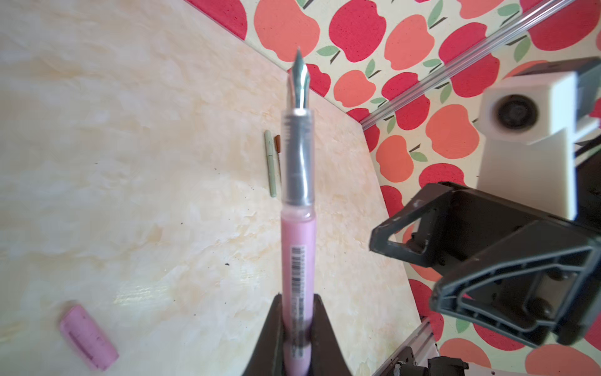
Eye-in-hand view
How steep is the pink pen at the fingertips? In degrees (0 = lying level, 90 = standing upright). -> 28 deg
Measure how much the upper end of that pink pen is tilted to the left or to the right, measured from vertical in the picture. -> 0 deg
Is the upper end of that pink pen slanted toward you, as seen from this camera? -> Yes
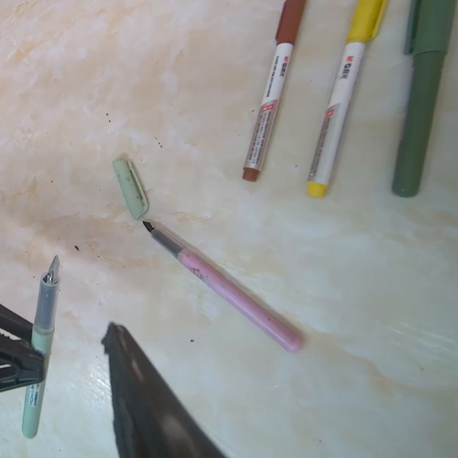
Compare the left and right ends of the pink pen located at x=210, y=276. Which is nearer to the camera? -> The right end
